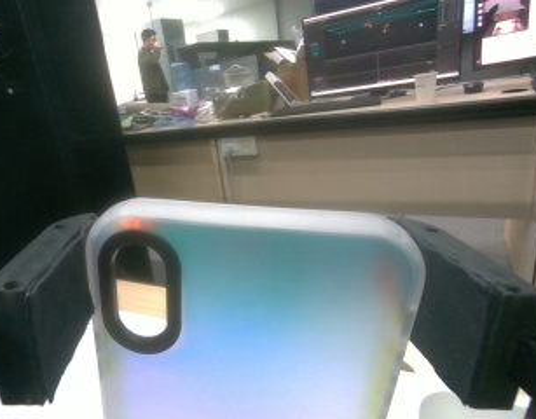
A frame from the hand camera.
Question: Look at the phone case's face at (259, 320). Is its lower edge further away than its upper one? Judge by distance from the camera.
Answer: Yep

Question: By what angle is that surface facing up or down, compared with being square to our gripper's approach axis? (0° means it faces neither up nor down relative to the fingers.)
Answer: 1 deg up

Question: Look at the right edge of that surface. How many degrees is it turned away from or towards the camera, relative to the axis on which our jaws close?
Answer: 5 deg towards the camera

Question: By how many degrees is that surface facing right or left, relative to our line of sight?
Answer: 3 deg right

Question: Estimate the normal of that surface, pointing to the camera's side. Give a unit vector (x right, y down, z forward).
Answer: [0.07, 0.30, -0.95]

